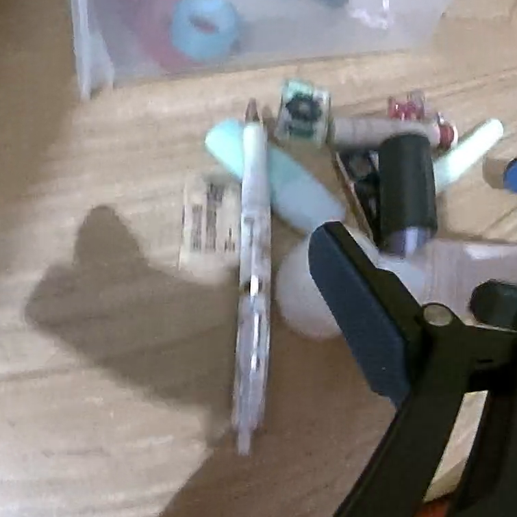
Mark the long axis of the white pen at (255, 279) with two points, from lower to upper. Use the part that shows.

(243, 455) and (253, 100)

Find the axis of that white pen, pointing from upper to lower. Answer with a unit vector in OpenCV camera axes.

[0.00, 0.95, -0.30]

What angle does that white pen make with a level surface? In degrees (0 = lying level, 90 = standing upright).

6 degrees.

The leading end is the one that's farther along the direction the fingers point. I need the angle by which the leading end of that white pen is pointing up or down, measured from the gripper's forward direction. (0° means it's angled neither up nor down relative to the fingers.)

38 degrees up.

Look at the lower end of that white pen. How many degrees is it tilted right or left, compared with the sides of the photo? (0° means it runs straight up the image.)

2 degrees left.

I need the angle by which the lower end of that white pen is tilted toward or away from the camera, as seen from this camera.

18 degrees toward the camera.

